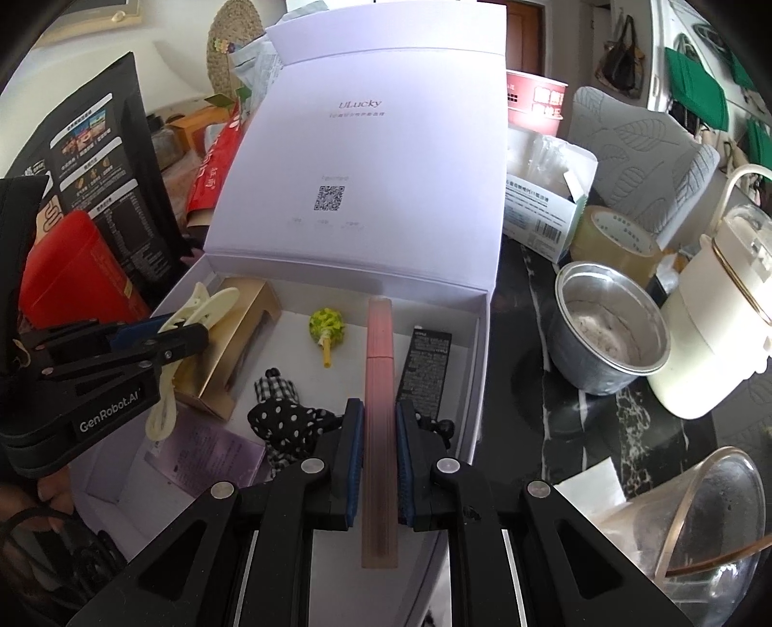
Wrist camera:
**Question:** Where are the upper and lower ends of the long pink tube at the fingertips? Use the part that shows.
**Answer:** x=380, y=297 and x=379, y=569

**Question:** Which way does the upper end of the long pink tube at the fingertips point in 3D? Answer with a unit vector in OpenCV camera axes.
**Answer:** x=-0.01, y=-0.72, z=0.70

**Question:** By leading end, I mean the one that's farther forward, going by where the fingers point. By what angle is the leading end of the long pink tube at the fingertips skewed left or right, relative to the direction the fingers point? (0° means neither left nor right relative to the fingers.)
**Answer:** 0 degrees.

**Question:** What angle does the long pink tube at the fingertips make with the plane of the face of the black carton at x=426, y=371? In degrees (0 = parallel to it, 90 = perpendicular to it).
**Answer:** 2 degrees.

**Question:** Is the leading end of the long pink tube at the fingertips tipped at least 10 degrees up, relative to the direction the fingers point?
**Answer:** Yep.

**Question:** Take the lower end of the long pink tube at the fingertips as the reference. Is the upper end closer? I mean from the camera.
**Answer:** Nope.

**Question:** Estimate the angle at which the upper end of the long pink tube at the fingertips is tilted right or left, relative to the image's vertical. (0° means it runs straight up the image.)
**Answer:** 0 degrees.

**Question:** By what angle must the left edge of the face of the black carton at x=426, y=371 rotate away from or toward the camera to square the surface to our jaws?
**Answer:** Turn it 5 degrees toward the camera.

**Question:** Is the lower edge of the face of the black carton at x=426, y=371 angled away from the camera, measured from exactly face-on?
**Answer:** Nope.

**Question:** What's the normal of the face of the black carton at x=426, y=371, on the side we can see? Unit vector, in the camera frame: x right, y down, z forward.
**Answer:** x=-0.08, y=-0.67, z=-0.74

